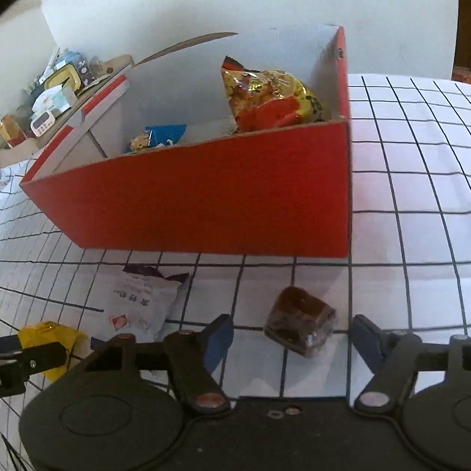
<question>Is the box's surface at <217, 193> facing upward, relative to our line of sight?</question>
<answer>No</answer>
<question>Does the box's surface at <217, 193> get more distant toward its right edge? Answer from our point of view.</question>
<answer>No</answer>
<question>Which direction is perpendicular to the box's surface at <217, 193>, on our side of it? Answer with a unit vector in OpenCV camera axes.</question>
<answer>(-0.20, 0.86, -0.47)</answer>
